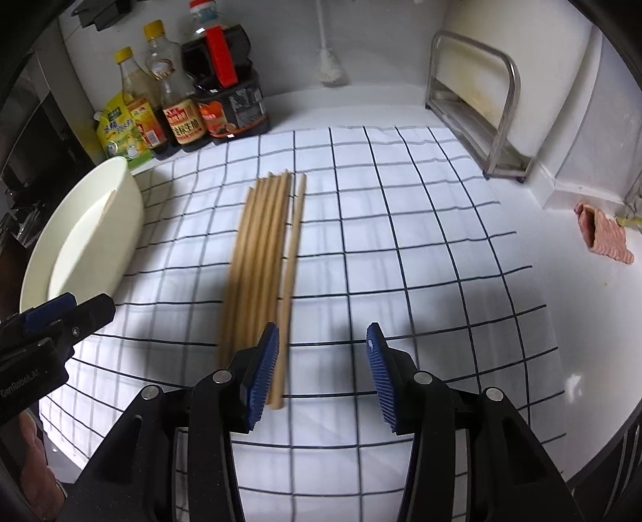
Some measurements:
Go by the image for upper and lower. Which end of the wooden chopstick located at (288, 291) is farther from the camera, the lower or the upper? upper
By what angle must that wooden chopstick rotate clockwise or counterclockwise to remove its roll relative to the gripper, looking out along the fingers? turn it 3 deg CCW
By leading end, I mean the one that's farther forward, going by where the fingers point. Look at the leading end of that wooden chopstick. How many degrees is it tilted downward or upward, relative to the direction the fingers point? 47 deg up
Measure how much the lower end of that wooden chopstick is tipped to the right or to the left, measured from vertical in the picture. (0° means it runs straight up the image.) 6 deg left
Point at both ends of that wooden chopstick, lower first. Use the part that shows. (277, 409) and (303, 174)
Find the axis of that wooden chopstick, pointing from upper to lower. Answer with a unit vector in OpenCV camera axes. (-0.04, 0.85, -0.52)
